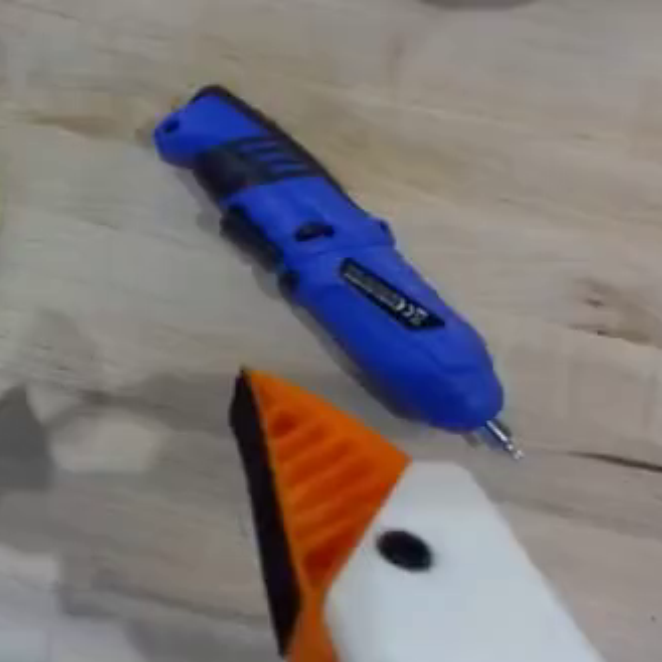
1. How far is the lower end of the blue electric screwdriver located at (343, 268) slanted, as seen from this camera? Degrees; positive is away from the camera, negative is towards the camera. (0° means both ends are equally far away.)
-4
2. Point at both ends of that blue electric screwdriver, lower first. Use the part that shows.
(512, 460) and (190, 95)
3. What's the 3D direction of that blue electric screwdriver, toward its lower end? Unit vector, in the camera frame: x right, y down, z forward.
[0.62, 0.78, -0.01]
